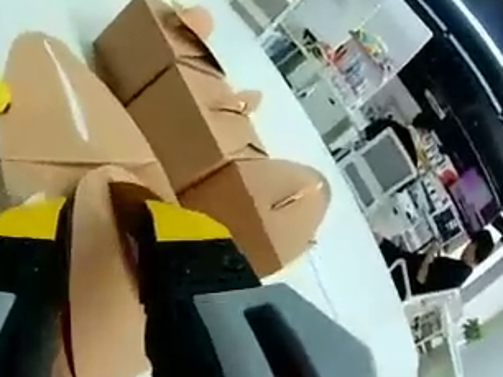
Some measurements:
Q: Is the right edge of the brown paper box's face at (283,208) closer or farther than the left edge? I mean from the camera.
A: farther
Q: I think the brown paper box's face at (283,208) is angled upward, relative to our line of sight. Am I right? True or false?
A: true
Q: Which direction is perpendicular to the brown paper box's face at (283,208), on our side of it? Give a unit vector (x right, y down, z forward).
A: [0.53, -0.39, -0.75]
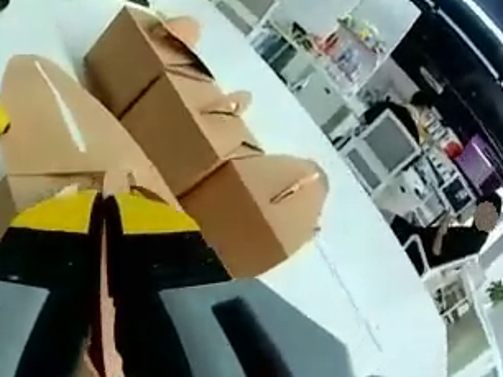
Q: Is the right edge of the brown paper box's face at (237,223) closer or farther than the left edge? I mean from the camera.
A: closer
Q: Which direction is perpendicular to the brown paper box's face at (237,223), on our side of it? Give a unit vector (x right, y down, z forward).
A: [-0.42, 0.10, -0.90]
